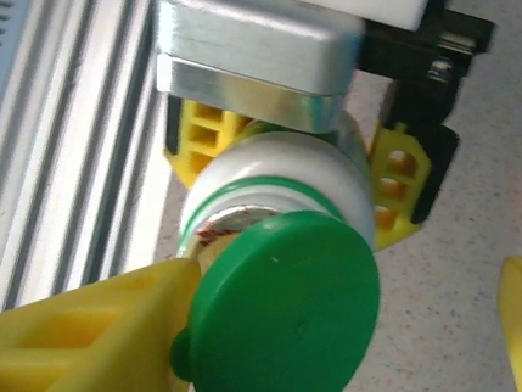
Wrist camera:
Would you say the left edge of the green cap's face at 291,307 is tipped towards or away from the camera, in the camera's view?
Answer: towards the camera
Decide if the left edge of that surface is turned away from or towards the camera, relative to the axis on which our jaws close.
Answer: towards the camera
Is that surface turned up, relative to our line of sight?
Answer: no
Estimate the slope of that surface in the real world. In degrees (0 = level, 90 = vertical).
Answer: 35°
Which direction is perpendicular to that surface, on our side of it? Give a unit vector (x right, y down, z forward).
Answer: (0.39, 0.36, -0.85)
